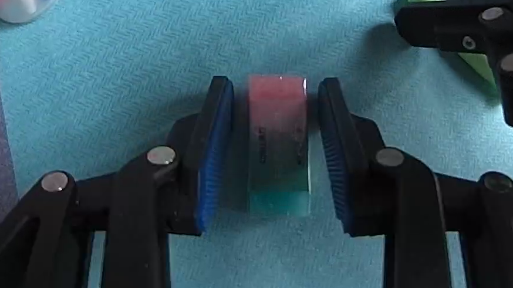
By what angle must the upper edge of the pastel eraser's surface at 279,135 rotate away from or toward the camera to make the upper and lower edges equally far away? Turn it toward the camera by 6°.
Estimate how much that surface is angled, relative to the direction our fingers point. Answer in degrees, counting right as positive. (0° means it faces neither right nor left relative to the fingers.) 1
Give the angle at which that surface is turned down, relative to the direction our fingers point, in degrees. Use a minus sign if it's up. -43
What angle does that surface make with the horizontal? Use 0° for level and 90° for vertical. 4°.
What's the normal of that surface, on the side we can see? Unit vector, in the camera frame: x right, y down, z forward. (-0.04, -0.08, -1.00)
